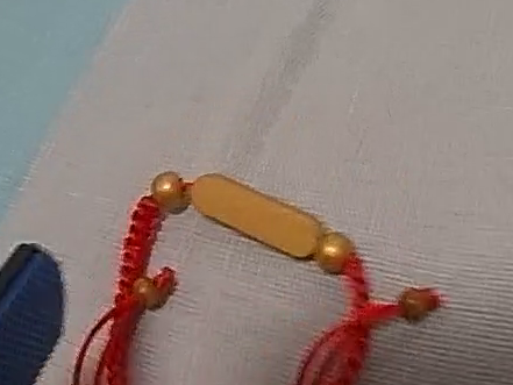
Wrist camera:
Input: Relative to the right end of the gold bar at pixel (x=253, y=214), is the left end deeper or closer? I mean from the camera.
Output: deeper
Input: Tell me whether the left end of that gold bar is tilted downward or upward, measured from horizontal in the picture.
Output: upward
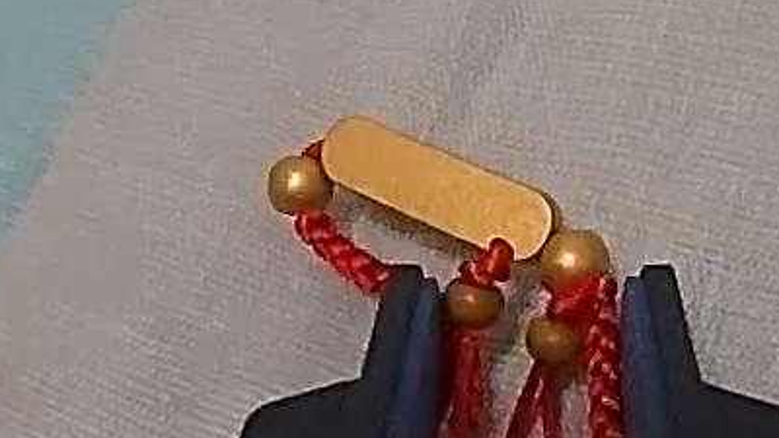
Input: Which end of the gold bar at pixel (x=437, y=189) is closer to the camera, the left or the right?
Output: the right end
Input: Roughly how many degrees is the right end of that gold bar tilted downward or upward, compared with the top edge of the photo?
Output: 22° downward
